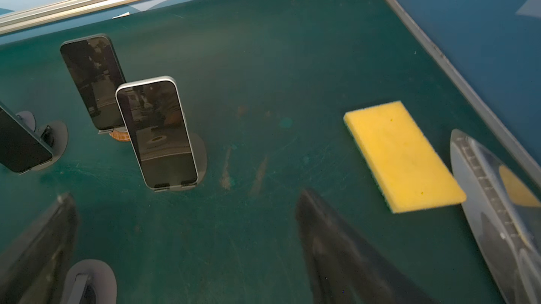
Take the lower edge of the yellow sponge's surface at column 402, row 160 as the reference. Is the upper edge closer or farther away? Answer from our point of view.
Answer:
Farther away
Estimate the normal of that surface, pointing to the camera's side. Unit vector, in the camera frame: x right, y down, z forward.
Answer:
[0.02, -0.32, -0.95]
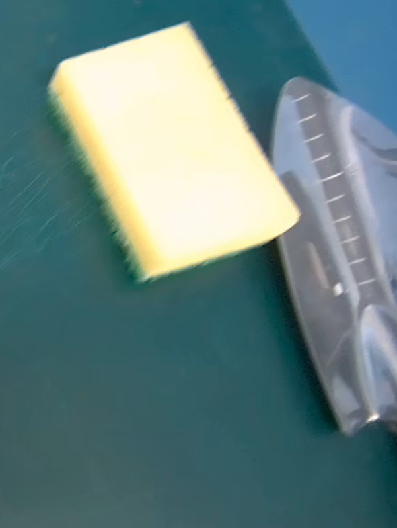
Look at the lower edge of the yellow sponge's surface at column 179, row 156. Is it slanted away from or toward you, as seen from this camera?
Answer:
Toward me
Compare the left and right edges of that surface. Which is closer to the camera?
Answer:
The left edge
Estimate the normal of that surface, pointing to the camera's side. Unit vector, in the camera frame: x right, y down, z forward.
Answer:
[0.51, -0.41, -0.76]
